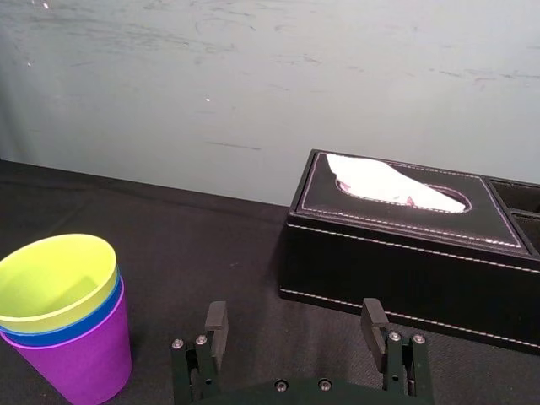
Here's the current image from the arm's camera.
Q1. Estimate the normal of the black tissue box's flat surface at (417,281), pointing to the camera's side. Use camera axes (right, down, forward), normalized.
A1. x=-0.24, y=0.53, z=-0.81

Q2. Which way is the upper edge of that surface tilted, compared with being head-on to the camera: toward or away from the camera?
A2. Toward.

